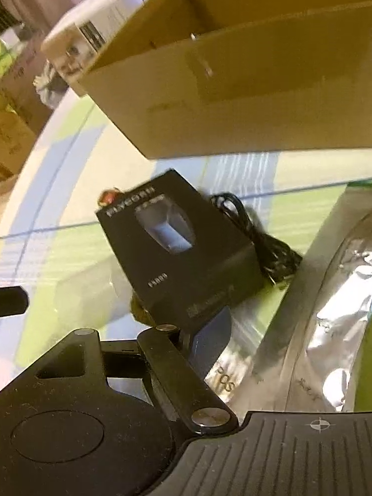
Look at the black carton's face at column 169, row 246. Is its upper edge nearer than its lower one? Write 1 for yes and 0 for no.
0

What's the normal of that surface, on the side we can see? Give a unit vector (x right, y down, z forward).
x=-0.31, y=-0.67, z=-0.67

